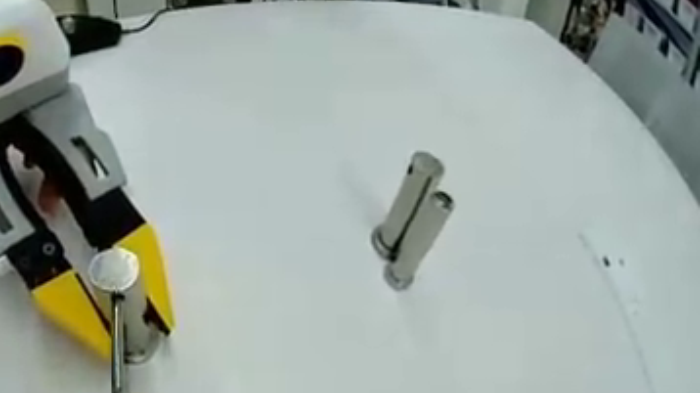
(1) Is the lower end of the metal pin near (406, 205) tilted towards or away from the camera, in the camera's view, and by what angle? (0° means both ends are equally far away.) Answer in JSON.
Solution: {"direction": "away", "degrees": 40}
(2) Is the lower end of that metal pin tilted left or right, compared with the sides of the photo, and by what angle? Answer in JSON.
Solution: {"direction": "left", "degrees": 30}
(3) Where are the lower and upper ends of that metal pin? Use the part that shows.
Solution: (376, 253) and (433, 156)
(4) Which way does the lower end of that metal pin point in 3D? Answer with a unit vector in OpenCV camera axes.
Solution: [-0.32, 0.66, 0.68]
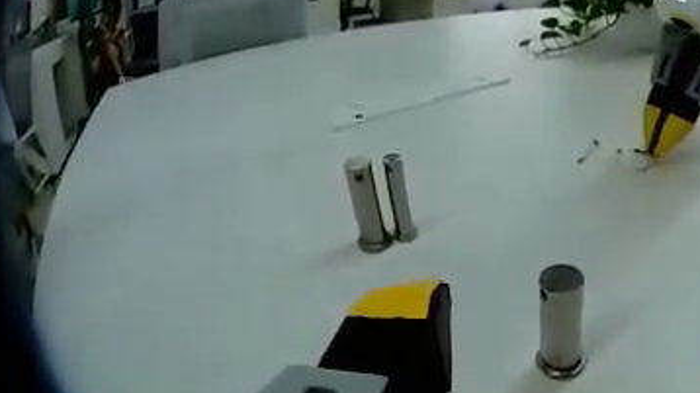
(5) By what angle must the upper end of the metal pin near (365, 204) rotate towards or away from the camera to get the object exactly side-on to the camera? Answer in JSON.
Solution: {"turn": "away", "degrees": 33}
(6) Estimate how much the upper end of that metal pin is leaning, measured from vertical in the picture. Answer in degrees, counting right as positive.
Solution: -12
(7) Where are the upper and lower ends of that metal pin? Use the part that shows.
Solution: (356, 157) and (377, 251)
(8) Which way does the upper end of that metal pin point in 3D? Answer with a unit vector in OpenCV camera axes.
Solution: [-0.18, -0.84, -0.51]
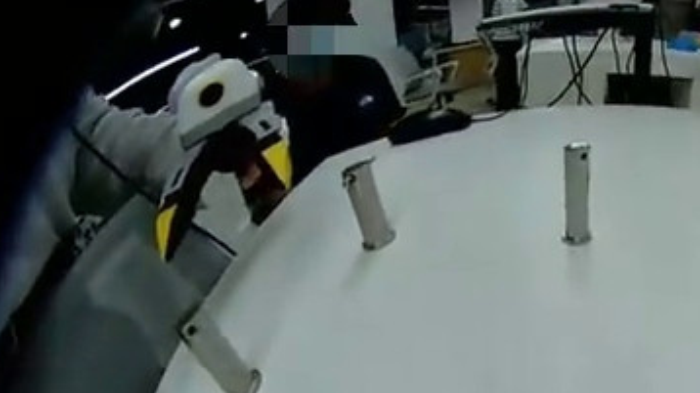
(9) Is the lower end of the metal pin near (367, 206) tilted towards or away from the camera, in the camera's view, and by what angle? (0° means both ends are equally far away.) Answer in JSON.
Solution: {"direction": "away", "degrees": 21}
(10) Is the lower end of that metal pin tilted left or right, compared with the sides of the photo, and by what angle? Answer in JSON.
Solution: {"direction": "right", "degrees": 19}
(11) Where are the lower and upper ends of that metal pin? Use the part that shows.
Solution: (381, 247) and (353, 164)
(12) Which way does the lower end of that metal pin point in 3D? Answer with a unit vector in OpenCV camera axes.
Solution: [0.37, 0.87, 0.32]
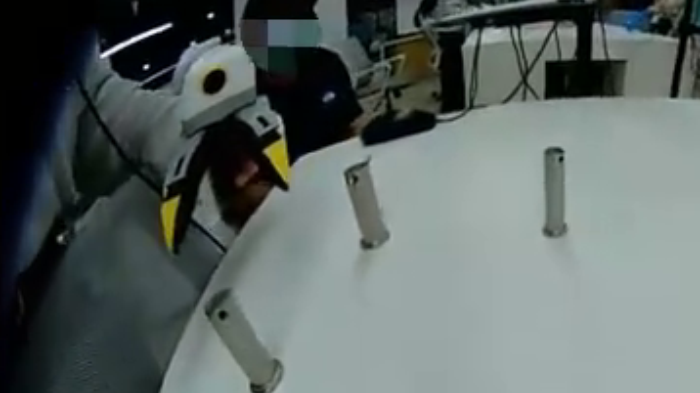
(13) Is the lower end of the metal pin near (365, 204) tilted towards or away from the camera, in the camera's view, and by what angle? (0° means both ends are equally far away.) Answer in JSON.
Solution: {"direction": "away", "degrees": 23}
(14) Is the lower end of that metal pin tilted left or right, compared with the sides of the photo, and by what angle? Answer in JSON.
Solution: {"direction": "right", "degrees": 17}
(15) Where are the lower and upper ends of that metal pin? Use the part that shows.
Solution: (378, 245) and (353, 163)
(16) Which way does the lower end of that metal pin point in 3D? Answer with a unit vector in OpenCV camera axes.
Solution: [0.34, 0.87, 0.36]
